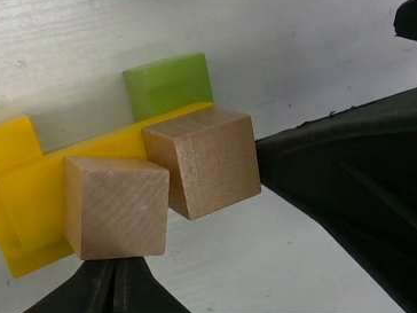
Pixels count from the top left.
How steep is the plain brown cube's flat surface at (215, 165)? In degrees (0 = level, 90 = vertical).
3 degrees.
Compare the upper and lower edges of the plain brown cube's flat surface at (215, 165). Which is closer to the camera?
Upper.
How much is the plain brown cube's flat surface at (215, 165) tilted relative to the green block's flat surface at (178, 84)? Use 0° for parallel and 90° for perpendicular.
4 degrees.
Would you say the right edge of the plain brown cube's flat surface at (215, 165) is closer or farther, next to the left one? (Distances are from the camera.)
Farther.
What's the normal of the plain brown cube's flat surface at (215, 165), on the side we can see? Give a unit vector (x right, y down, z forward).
(0.45, 0.11, -0.89)
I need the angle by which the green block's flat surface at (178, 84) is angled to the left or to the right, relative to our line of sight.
Right by 21 degrees.
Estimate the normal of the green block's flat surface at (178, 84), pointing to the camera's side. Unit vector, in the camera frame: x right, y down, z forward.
(0.41, 0.04, -0.91)
